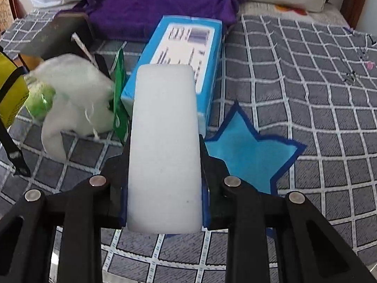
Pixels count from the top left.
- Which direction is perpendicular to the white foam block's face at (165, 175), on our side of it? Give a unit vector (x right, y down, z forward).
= (0.08, -0.39, -0.92)
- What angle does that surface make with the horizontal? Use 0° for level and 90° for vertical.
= 7 degrees.
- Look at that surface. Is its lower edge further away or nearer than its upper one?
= Nearer.
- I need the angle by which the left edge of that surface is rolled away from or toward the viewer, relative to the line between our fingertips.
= Away from the viewer by 1 degree.
